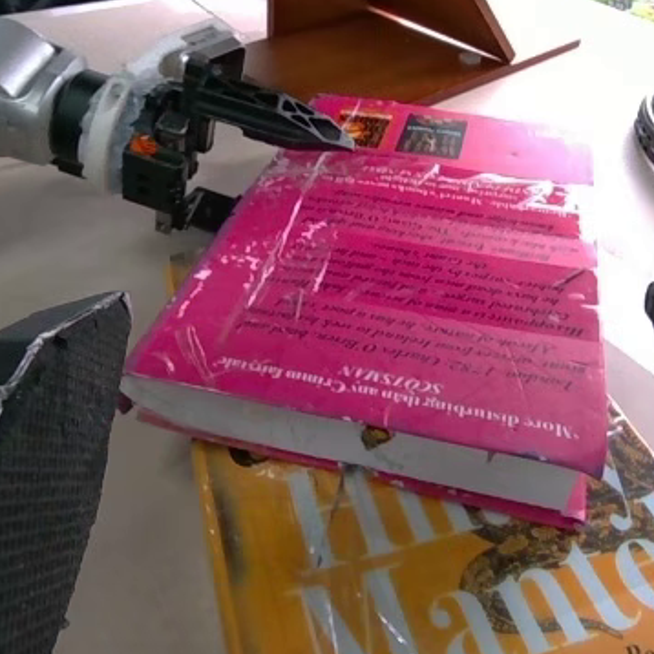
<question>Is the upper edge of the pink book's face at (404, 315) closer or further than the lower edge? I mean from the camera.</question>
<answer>further</answer>
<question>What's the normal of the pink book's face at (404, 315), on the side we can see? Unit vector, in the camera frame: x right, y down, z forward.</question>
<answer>x=0.01, y=-0.73, z=-0.68</answer>
